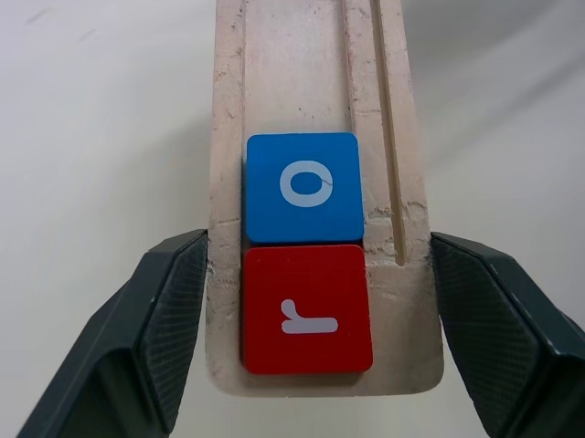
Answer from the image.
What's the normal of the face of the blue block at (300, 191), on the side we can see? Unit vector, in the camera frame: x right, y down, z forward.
x=-0.03, y=-0.33, z=-0.94
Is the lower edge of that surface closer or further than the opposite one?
Closer
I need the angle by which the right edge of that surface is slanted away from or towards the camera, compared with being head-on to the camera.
Towards the camera by 1°
